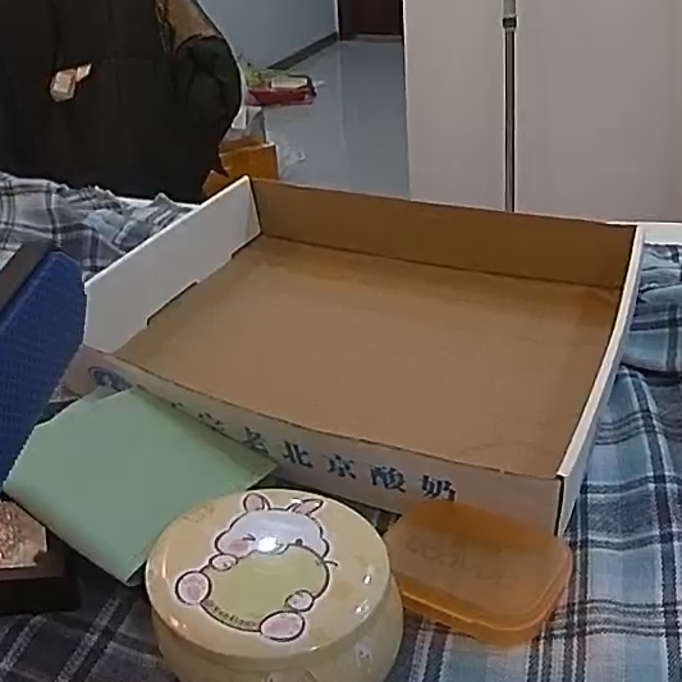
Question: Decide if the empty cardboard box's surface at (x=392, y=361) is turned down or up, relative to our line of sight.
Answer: up

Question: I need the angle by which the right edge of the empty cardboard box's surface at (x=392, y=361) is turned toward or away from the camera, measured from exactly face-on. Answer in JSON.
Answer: {"direction": "toward", "degrees": 5}

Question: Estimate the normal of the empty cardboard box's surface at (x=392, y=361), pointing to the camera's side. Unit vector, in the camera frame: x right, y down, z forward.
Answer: (-0.08, -0.80, -0.60)

